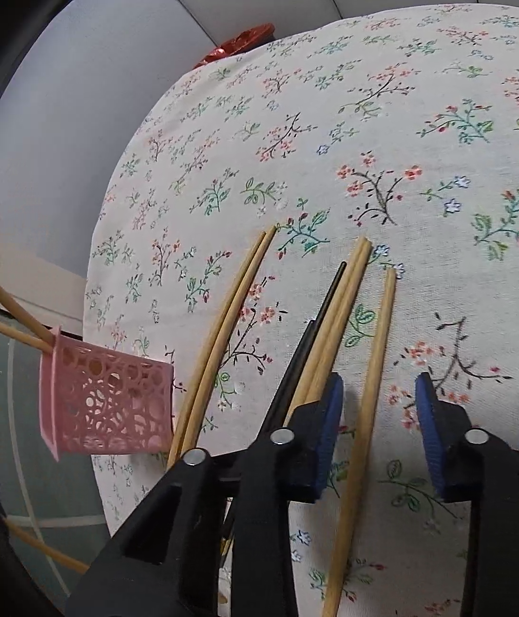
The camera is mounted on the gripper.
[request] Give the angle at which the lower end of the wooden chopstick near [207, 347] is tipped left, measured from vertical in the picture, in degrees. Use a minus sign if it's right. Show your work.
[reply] Ends: lower [170, 468]; upper [263, 232]
Result: 22
